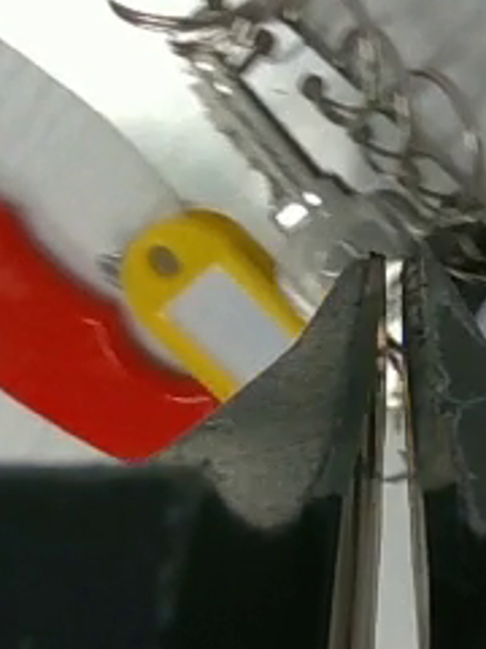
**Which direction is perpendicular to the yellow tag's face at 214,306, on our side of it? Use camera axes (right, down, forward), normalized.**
[-0.26, 0.46, -0.85]

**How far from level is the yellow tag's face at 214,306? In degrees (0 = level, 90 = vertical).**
3 degrees

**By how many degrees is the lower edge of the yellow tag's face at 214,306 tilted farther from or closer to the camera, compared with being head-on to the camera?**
farther by 28 degrees

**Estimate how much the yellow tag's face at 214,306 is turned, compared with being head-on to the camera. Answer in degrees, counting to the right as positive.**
-18

